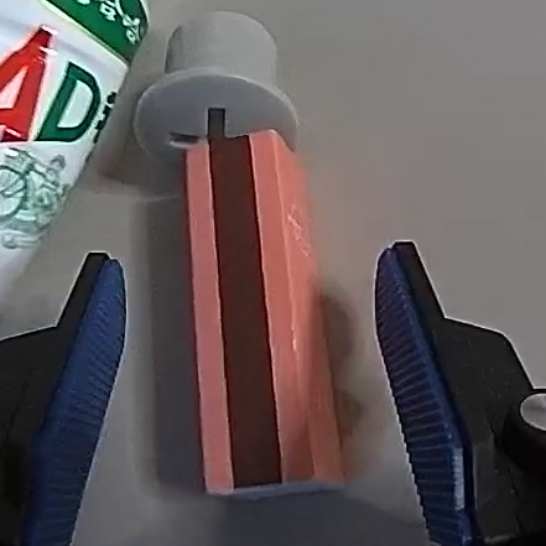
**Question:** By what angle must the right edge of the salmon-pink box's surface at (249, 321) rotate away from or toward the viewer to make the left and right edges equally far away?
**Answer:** Turn it away from the viewer by 18°.

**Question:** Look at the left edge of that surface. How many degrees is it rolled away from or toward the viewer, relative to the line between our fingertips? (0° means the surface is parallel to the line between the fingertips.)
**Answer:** Away from the viewer by 17°.

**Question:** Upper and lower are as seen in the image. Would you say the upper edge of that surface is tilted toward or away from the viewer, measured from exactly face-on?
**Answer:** Away from the viewer.

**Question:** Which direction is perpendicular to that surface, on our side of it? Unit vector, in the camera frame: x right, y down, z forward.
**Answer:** (-0.26, -0.32, -0.91)

